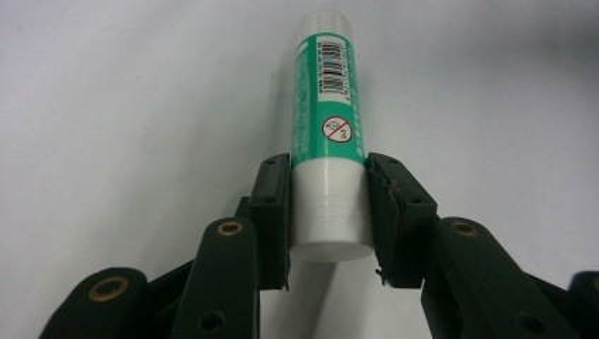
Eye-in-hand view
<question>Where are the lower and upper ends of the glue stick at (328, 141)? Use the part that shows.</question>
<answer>(333, 262) and (321, 11)</answer>
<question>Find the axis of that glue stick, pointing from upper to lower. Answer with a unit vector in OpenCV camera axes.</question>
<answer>x=0.00, y=0.89, z=-0.47</answer>
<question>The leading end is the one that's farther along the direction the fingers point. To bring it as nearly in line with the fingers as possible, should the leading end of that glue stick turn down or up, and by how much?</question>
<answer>Turn it down by 45°.</answer>
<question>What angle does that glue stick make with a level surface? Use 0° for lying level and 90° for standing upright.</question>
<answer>1°.</answer>
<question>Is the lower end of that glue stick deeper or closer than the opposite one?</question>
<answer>Closer.</answer>
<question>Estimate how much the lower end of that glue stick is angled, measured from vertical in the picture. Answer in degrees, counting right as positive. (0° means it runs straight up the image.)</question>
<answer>3</answer>
